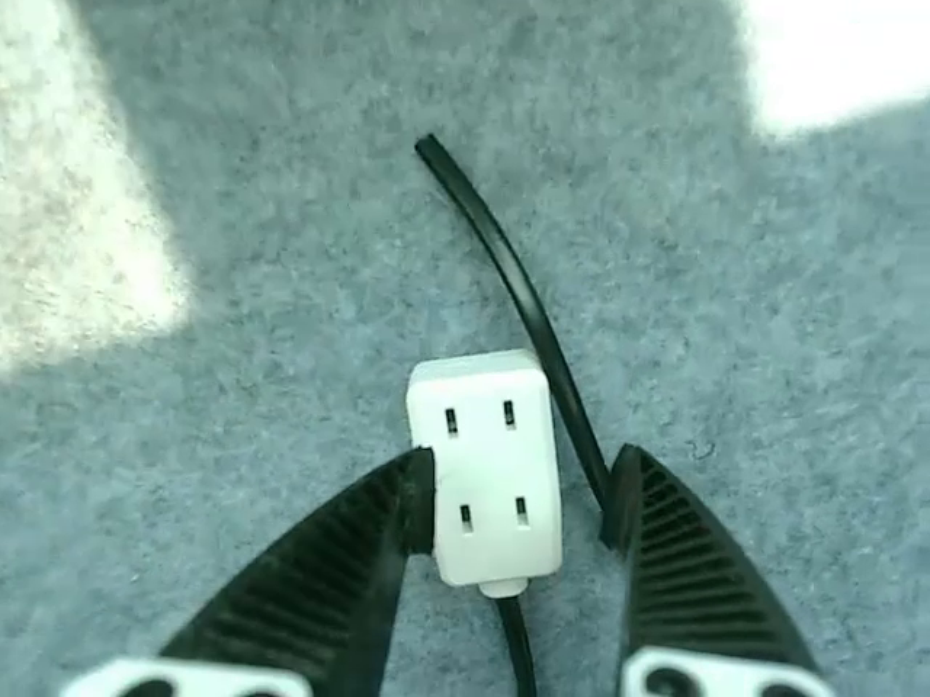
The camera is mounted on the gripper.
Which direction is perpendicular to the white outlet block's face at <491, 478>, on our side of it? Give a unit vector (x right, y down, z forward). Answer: (0.00, 0.15, -0.99)
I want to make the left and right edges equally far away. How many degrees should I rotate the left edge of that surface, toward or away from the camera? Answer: Turn it away from the camera by 2 degrees
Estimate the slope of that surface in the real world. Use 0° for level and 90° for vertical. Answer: 2 degrees
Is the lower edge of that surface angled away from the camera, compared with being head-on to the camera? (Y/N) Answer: Y
